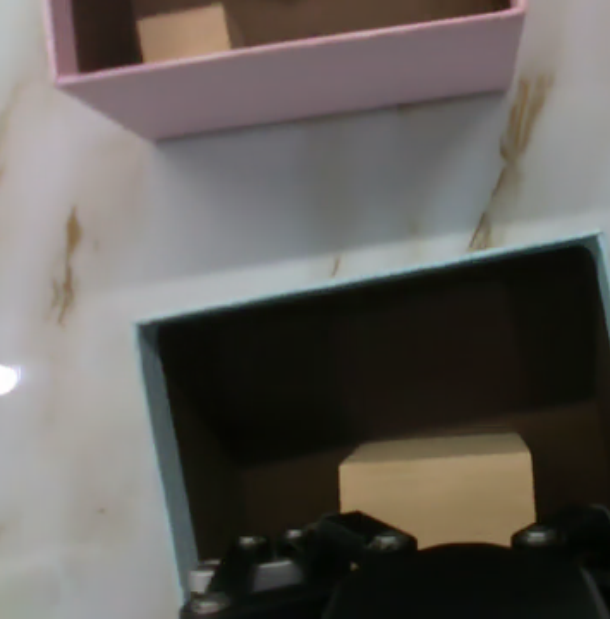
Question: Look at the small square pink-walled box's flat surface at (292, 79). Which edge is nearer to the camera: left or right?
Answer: left

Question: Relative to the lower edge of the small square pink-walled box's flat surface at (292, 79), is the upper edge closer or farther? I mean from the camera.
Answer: closer

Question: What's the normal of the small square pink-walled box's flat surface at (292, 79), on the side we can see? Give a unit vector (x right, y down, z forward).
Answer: [0.15, 0.99, -0.06]

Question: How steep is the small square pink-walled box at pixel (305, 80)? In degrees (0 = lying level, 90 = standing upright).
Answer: 1°

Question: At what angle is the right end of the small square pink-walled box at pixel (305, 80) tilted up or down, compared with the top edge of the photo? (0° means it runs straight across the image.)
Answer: up by 7°

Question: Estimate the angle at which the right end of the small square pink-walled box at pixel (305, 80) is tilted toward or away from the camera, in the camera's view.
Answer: toward by 8°

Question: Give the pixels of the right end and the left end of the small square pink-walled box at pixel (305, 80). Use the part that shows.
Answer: (526, 53) and (59, 109)

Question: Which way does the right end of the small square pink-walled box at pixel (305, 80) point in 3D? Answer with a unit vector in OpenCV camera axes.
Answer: [0.98, -0.14, -0.17]

